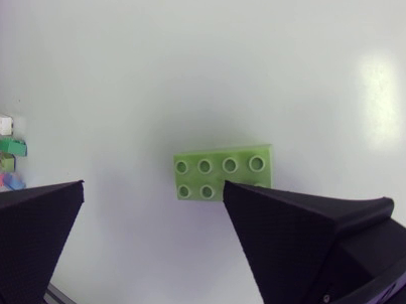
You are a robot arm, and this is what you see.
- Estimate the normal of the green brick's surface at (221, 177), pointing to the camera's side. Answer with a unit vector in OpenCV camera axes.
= x=-0.40, y=0.15, z=-0.91
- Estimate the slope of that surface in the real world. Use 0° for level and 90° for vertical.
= 1°
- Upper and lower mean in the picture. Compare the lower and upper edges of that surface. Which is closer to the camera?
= upper
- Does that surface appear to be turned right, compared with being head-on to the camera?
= no
